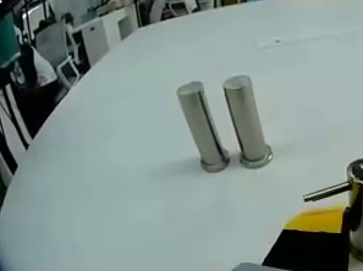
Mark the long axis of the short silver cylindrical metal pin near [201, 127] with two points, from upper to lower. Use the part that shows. [186, 84] and [220, 170]
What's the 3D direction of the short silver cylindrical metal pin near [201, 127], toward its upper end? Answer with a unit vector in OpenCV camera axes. x=-0.37, y=-0.78, z=-0.50
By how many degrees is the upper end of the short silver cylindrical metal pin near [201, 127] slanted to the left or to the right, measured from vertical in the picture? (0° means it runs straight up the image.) 21 deg to the left
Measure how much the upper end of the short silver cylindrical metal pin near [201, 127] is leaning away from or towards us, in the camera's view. 31 deg towards us
